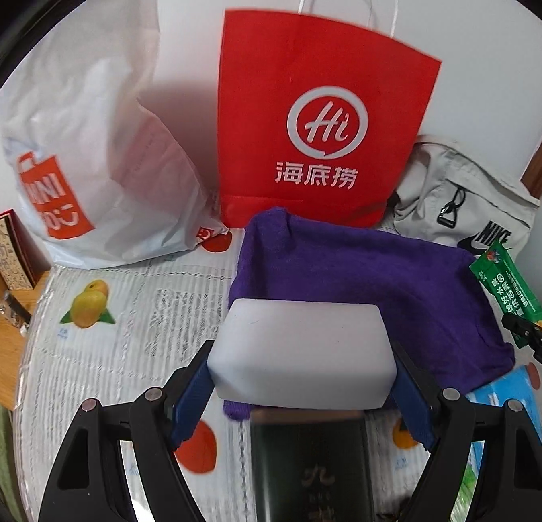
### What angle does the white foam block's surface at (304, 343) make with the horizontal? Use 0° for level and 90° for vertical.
20°

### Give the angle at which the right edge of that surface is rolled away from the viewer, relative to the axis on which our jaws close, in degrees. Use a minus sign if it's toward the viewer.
1

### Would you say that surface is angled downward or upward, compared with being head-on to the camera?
Up

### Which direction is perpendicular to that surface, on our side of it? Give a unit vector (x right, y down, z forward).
(-0.04, -0.86, -0.51)

